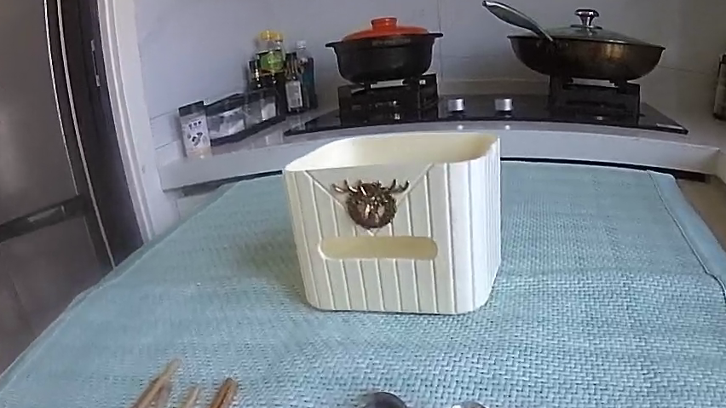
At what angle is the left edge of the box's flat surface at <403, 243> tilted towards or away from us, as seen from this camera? Away by 18°.
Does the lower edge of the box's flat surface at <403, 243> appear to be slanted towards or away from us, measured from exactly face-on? Away.
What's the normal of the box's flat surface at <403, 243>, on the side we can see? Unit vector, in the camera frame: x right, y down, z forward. [-0.35, 0.33, -0.88]
